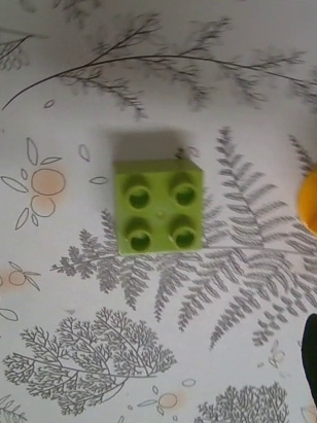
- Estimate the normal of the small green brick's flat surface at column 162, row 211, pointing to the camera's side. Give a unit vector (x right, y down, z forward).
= x=0.16, y=0.29, z=-0.94
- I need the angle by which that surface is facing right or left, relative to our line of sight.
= right by 10 degrees
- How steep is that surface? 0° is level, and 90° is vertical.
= 3 degrees
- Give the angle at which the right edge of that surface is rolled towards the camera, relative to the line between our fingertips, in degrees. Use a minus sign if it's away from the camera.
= -7
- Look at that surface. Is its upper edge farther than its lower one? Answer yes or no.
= no
